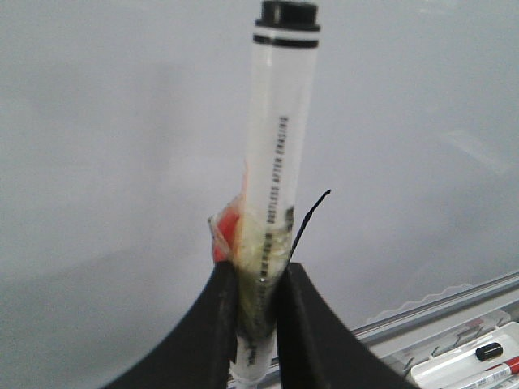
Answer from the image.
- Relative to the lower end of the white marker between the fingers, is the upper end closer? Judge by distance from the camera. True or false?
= True
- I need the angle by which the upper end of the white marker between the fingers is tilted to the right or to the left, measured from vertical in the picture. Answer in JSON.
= {"direction": "right", "degrees": 7}
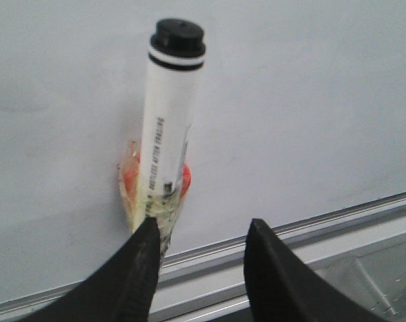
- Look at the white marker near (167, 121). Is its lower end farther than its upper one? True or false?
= True
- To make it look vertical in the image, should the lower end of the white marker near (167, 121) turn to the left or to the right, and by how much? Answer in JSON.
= {"turn": "right", "degrees": 8}
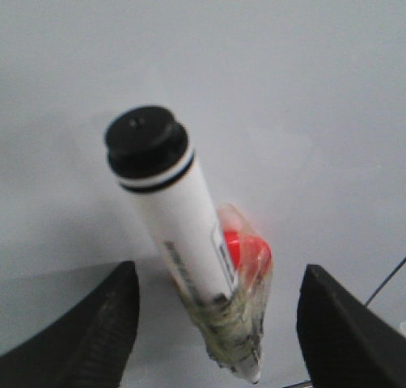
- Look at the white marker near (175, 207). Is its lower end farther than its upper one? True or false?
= True
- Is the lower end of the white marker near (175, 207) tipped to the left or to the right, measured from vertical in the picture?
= Right
